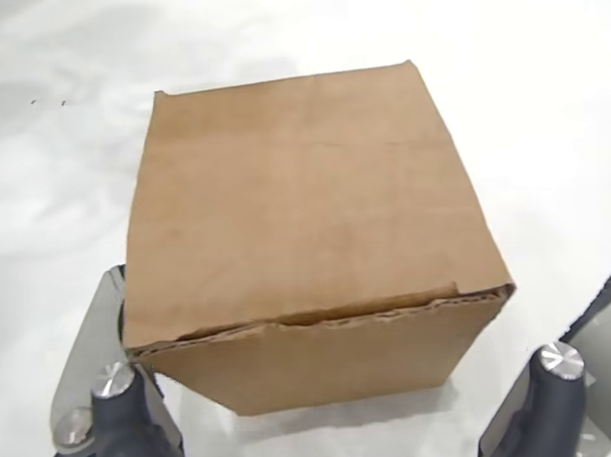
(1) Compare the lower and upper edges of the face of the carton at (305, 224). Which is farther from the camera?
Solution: Upper.
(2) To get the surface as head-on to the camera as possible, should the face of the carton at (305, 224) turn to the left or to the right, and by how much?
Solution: Turn it 7° right.
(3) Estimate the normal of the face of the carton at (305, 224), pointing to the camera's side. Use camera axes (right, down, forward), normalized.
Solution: [-0.10, -0.53, -0.84]
